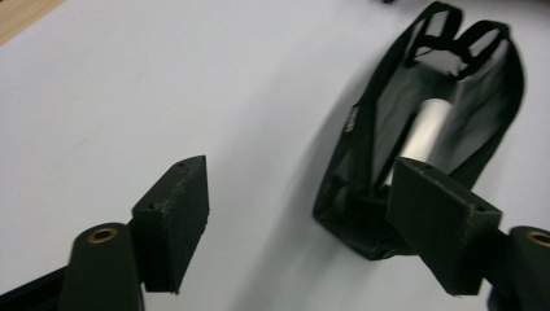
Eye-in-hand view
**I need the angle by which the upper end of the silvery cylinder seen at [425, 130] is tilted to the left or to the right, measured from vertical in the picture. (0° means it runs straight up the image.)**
25° right

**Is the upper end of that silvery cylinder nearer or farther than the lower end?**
farther

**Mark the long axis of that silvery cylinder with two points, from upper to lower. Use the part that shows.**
[440, 99] and [411, 160]

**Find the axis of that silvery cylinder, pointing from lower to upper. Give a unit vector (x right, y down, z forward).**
x=0.51, y=-0.83, z=0.24

